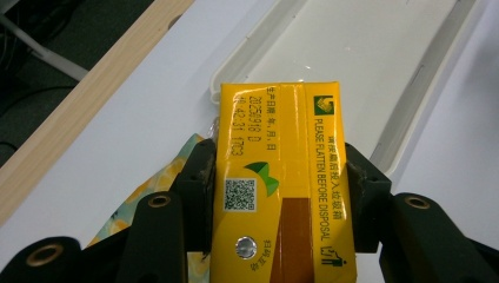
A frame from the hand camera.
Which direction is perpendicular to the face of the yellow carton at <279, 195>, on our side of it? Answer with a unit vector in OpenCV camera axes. x=-0.02, y=-0.33, z=-0.94
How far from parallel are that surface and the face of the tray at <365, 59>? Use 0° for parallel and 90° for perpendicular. 7 degrees
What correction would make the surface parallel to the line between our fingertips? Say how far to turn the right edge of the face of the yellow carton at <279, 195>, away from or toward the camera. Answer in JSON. {"turn": "away", "degrees": 1}
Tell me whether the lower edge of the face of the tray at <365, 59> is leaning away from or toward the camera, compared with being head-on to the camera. toward
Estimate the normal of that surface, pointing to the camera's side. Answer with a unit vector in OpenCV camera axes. x=-0.14, y=-0.37, z=-0.92
